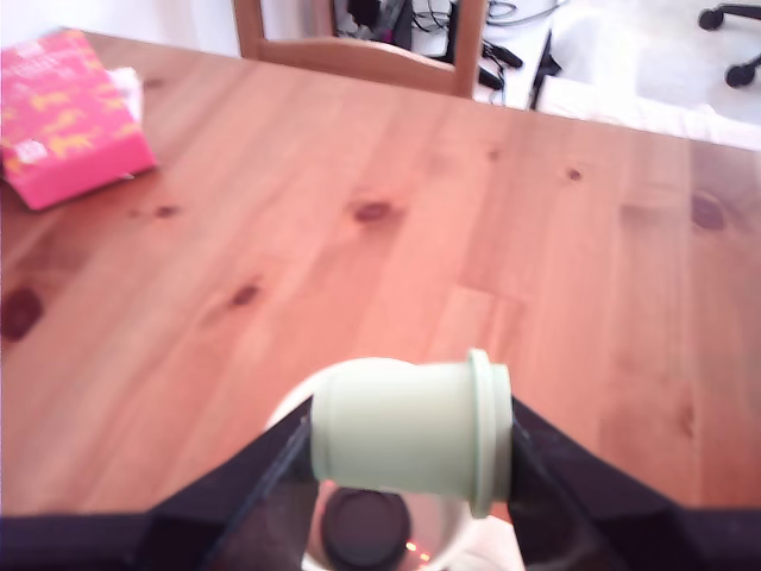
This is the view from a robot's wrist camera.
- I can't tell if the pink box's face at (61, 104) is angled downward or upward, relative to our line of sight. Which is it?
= up
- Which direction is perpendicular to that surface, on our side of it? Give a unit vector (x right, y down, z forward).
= x=-0.01, y=-0.61, z=-0.79
